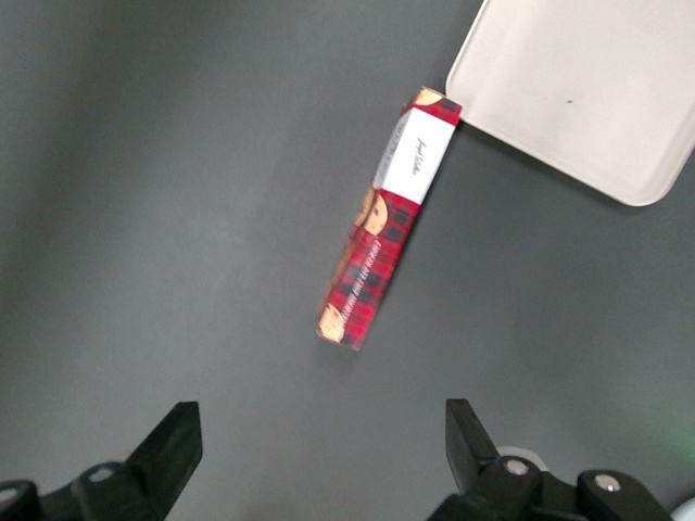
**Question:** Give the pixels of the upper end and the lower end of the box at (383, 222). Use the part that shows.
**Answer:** (439, 93) and (332, 341)

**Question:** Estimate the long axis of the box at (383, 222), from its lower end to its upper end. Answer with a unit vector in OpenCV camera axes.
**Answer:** x=0.39, y=-0.92, z=-0.11

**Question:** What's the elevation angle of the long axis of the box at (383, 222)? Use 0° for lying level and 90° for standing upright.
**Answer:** 2°

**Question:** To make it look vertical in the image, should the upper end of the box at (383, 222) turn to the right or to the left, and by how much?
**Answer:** Turn it 23° to the left

